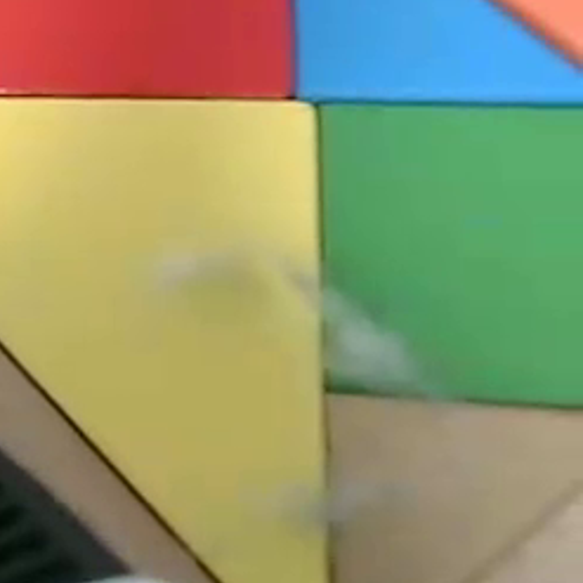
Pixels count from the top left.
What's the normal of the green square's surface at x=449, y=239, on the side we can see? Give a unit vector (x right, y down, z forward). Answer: x=0.19, y=-0.07, z=-0.98
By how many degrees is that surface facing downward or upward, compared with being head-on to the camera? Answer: Up by 7°.
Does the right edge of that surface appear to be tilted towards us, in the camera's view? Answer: No.
